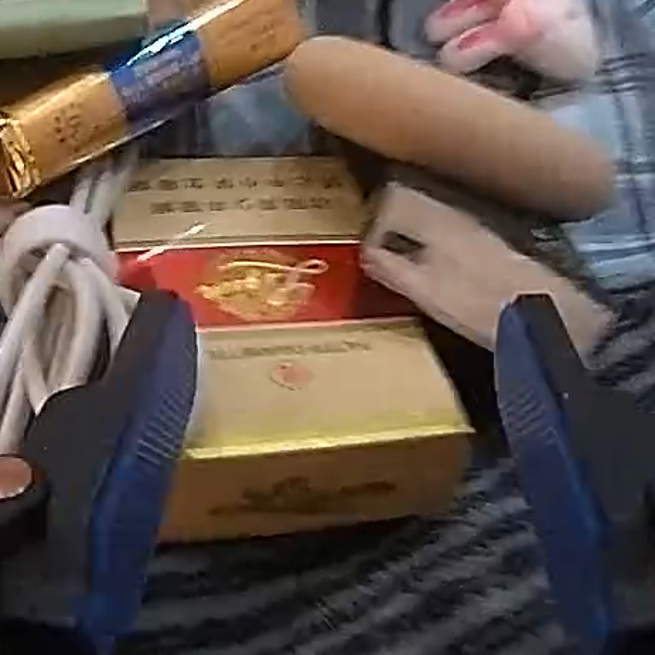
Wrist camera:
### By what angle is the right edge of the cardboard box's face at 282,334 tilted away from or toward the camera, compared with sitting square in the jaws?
7 deg away

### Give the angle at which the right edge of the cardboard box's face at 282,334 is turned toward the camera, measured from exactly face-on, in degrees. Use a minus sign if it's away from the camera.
-7

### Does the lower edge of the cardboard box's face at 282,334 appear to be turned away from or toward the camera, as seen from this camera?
Toward

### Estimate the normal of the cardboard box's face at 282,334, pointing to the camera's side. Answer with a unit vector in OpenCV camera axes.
x=0.12, y=-0.68, z=-0.72

